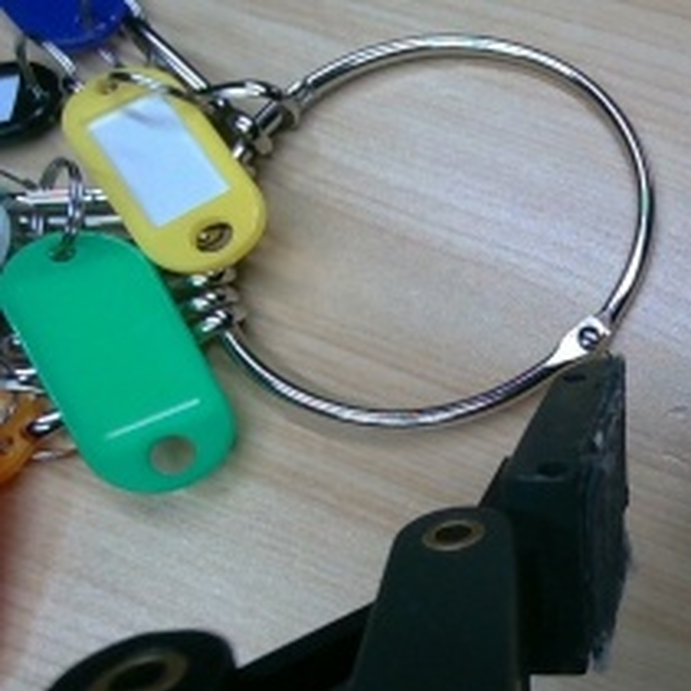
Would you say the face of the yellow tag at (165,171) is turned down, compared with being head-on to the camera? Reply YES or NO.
NO

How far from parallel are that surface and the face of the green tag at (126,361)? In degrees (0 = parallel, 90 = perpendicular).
10°.

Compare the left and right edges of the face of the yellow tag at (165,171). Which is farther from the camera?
Left.

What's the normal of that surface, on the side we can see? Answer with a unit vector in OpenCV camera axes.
[-0.32, -0.33, -0.89]

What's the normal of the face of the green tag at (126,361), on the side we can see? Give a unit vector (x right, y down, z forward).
[-0.18, -0.27, -0.95]

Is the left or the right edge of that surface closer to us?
Right.

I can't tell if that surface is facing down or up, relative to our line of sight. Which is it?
Up.

